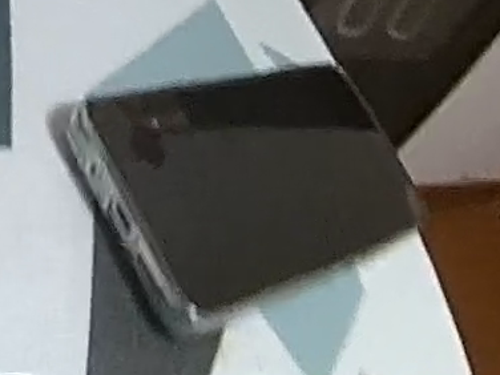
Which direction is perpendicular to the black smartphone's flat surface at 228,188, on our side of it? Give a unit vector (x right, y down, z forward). [0.61, -0.57, -0.55]
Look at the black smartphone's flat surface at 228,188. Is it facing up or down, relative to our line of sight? up
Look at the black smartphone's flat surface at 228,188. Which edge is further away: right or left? right
